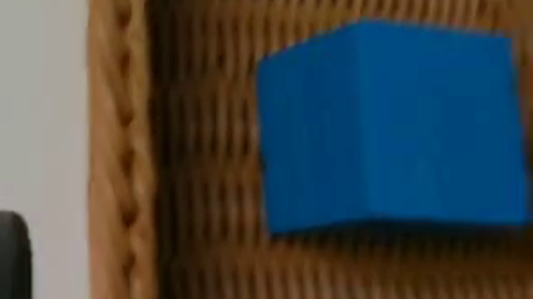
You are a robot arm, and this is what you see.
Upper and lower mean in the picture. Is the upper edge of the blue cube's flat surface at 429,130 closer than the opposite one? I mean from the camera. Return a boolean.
False

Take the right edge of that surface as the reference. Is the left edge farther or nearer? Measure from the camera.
Nearer.

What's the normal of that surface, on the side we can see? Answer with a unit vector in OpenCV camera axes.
[0.51, -0.11, -0.85]

